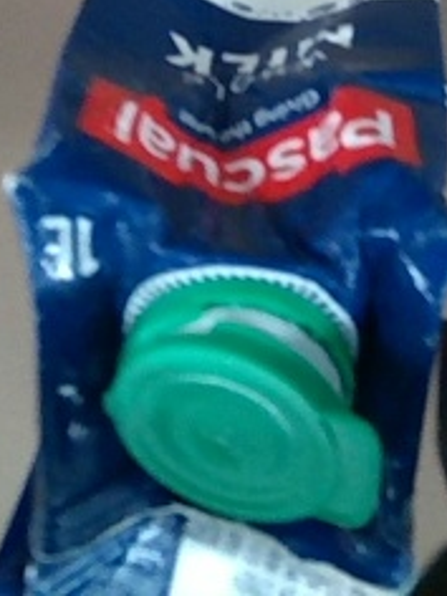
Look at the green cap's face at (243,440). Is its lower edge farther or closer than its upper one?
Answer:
Farther
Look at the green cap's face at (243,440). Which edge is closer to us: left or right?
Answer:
Right
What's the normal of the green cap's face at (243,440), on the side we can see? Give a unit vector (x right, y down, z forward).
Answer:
(-0.27, 0.67, -0.69)
